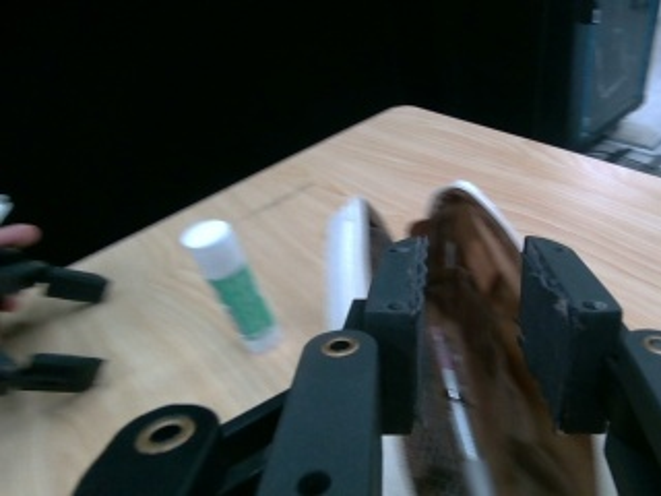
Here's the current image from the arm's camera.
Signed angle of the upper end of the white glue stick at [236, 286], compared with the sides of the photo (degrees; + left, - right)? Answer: 28
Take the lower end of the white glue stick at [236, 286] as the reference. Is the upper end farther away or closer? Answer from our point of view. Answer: Closer.
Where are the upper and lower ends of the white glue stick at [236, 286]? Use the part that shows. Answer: [201, 221] and [269, 348]
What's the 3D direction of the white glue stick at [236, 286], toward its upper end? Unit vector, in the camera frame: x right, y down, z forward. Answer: [-0.25, -0.77, -0.58]
